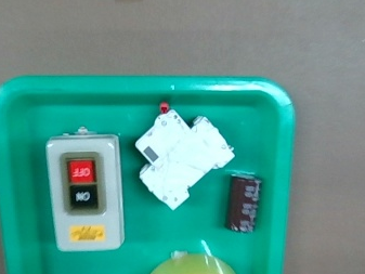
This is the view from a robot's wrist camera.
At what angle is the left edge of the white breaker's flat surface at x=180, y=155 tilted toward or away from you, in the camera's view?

5° toward me

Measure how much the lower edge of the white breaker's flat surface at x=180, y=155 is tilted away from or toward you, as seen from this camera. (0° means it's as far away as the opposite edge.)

7° away from me

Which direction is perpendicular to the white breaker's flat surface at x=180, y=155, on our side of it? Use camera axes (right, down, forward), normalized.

[0.09, 0.07, -0.99]

